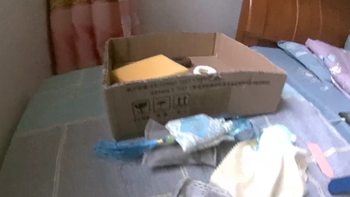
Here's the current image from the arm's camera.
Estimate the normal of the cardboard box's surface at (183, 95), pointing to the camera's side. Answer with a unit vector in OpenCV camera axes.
x=0.29, y=0.49, z=-0.82
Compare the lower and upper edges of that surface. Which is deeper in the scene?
lower
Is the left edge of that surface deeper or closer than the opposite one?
closer
